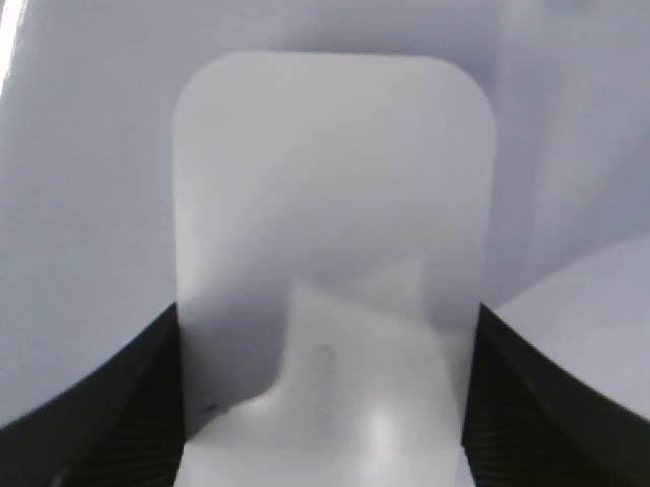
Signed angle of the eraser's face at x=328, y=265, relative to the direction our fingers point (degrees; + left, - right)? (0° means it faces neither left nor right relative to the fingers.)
3
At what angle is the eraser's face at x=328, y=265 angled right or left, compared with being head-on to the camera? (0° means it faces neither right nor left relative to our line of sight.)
Left by 1°
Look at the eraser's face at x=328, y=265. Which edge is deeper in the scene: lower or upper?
Lower
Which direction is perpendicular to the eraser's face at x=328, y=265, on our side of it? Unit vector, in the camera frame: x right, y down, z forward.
x=-0.02, y=0.26, z=-0.96
